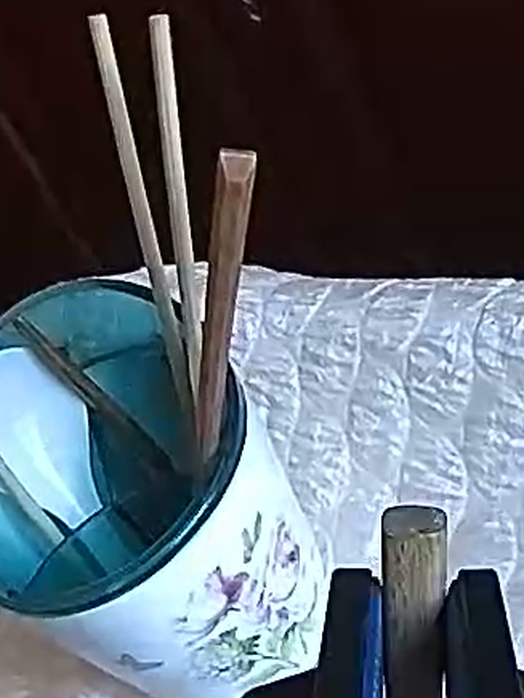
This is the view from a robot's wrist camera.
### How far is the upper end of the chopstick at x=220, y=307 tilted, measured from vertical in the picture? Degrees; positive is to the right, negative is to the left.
6

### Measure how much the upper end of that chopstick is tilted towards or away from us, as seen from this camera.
Towards by 28°.

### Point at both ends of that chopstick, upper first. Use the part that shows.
x=237, y=149 and x=206, y=464

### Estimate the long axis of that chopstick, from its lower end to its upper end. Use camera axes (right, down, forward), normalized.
[0.10, -0.86, -0.49]

